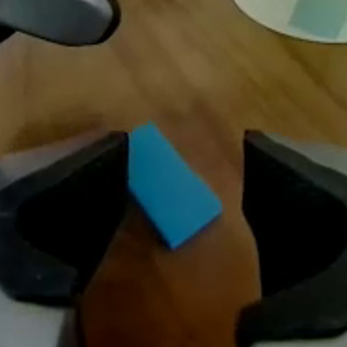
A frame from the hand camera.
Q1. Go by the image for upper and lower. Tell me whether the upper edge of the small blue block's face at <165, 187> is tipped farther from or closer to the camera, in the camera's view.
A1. Farther.

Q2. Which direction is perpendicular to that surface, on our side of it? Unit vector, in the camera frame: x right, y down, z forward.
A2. (0.02, -0.42, -0.91)

